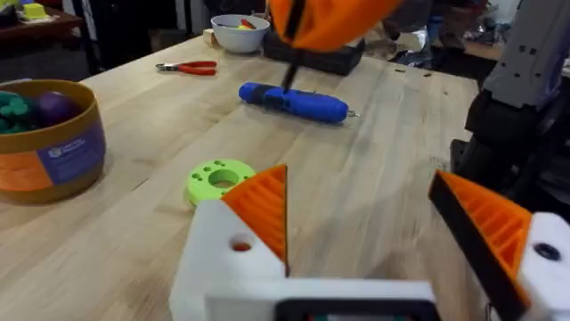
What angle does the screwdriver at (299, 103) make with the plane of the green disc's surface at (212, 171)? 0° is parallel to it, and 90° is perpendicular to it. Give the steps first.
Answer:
Ends: right (359, 117); left (239, 89)
Axis, left to right (right, down, forward): x=0.93, y=0.26, z=-0.25
Other normal: x=0.08, y=-0.81, z=-0.58
Result: 1°
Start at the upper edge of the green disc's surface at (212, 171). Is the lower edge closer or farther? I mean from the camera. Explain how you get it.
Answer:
Normal (right, down, forward): x=0.08, y=-0.81, z=-0.58
Result: closer
